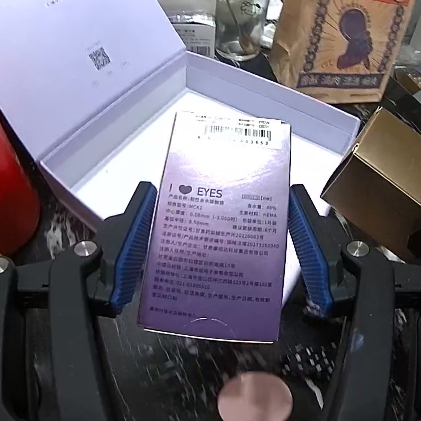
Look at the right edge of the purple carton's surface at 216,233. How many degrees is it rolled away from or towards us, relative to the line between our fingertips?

away by 2°

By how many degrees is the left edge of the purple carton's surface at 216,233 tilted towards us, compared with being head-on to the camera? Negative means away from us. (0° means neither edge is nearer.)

2

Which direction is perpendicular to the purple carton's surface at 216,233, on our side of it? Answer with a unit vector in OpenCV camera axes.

x=0.02, y=-0.21, z=-0.98

